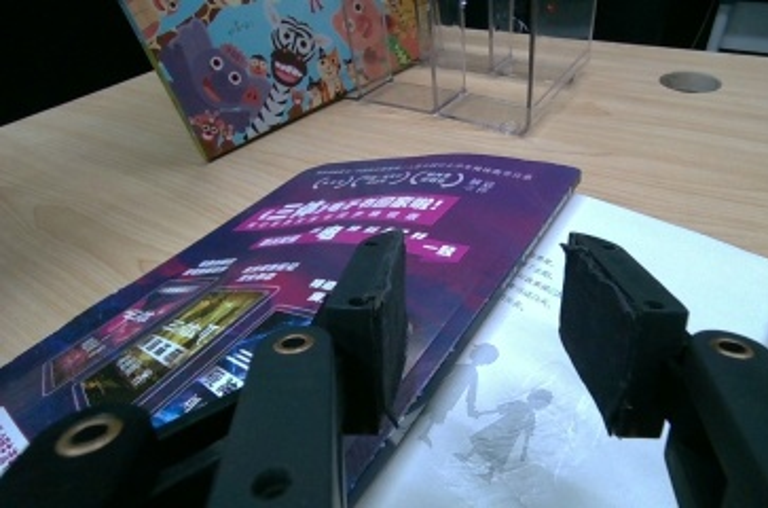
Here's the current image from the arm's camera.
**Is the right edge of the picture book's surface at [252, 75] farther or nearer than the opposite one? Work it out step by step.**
Normal (right, down, forward): (0.71, 0.34, -0.61)
Result: farther

